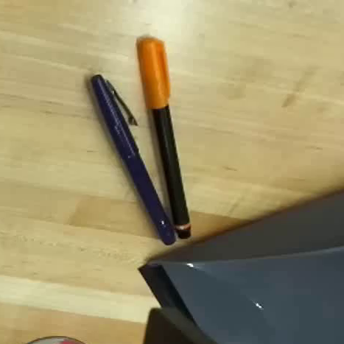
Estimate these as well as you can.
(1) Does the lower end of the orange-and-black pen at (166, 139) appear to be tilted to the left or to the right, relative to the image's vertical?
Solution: right
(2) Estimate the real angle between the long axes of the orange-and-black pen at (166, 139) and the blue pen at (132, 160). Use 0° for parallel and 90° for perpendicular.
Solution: 10°
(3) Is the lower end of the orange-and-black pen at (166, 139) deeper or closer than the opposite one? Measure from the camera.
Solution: deeper
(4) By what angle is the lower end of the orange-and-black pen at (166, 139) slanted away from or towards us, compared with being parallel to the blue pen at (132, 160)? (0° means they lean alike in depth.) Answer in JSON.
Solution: {"direction": "towards", "degrees": 1}
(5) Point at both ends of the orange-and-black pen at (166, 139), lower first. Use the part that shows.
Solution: (184, 238) and (147, 36)
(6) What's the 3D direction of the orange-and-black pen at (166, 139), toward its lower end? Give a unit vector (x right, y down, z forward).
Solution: (0.17, 0.85, 0.49)
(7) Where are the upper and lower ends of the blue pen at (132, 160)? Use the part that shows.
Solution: (94, 75) and (171, 244)
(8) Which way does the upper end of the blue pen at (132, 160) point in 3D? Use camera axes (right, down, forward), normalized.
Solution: (-0.33, -0.80, -0.51)
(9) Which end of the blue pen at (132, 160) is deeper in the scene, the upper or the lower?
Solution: lower
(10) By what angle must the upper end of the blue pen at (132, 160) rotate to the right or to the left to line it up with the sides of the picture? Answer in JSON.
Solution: {"turn": "right", "degrees": 25}
